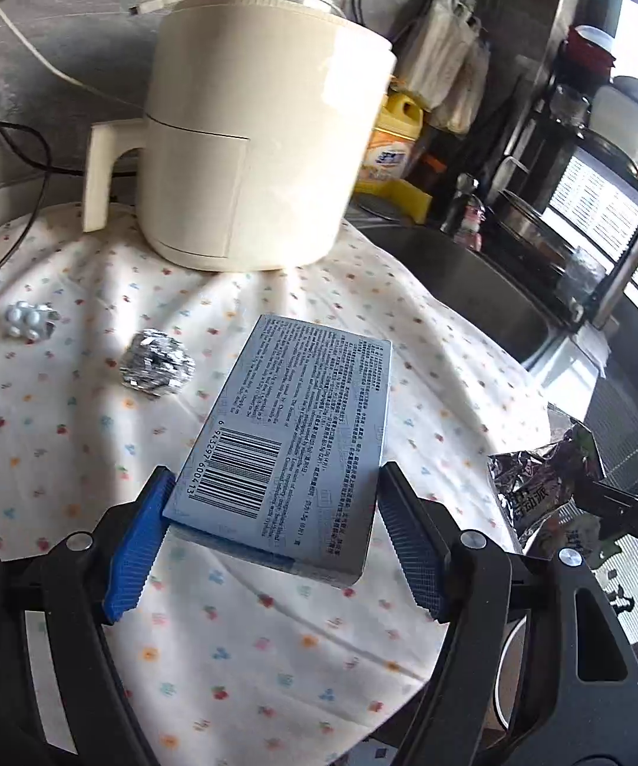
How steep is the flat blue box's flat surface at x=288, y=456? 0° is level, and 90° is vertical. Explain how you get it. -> Normal (right, down, forward): x=0.14, y=-0.68, z=-0.72
Up: x=0.31, y=-0.63, z=-0.71
Result: 10 degrees
